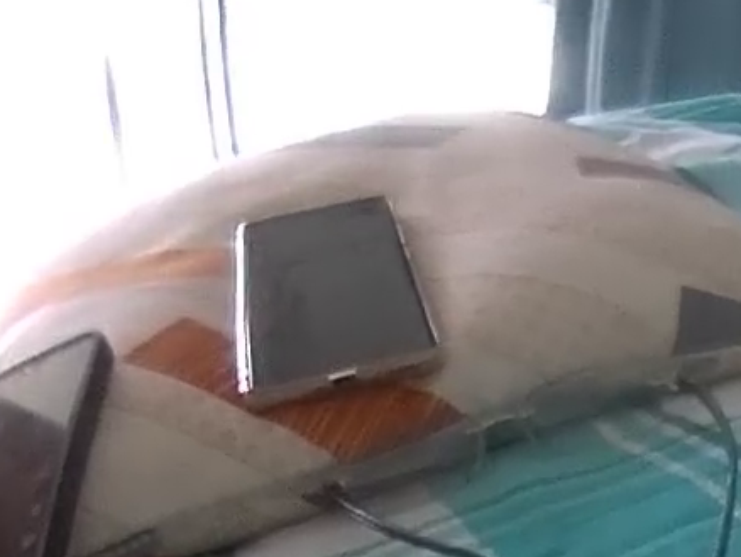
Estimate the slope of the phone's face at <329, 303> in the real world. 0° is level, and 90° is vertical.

12°

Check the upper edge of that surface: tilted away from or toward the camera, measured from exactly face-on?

away

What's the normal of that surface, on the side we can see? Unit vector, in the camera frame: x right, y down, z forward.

(-0.09, -0.88, -0.46)

